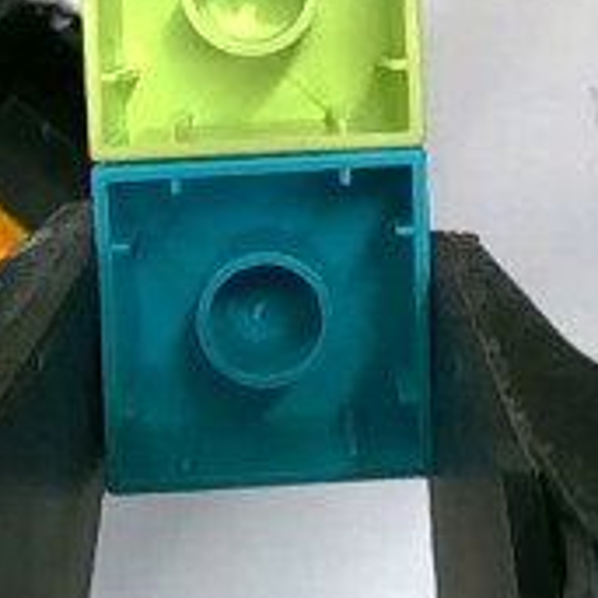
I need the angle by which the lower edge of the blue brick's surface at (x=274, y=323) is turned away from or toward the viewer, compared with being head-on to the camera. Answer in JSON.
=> {"direction": "away", "degrees": 10}
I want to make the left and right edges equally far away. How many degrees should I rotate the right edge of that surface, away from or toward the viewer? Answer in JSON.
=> {"turn": "away", "degrees": 1}
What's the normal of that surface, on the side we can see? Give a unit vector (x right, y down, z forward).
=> [-0.01, 0.15, -0.99]
